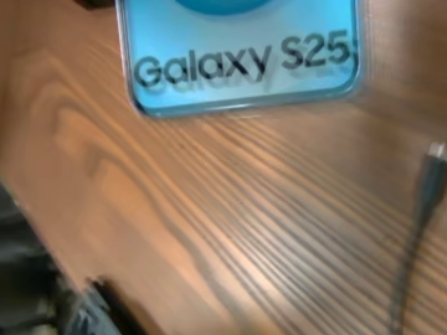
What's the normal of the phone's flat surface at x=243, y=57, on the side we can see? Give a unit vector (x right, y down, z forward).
(-0.29, -0.05, -0.95)
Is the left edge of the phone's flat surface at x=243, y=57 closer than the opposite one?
no
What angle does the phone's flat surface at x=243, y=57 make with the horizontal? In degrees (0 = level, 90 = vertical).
31°
